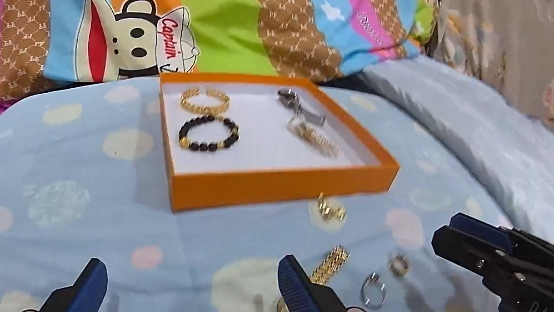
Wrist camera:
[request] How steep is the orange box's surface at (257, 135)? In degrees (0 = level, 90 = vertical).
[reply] 1 degree
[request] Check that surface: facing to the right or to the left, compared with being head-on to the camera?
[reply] Right
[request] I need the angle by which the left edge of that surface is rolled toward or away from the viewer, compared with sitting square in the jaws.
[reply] Toward by 1 degree
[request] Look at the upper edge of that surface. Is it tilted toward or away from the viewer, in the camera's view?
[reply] Away
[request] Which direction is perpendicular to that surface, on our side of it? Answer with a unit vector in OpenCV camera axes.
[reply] x=0.23, y=-0.79, z=-0.56
